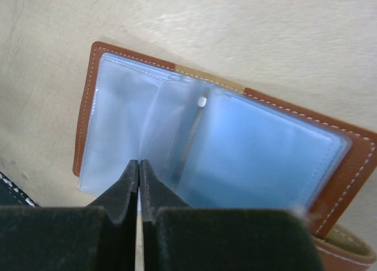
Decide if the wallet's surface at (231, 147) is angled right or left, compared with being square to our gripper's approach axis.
Left.
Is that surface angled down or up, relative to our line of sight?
Down.
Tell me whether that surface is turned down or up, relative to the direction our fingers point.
Up.
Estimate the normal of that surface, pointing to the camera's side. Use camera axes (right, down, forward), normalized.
[-0.27, 0.19, -0.94]
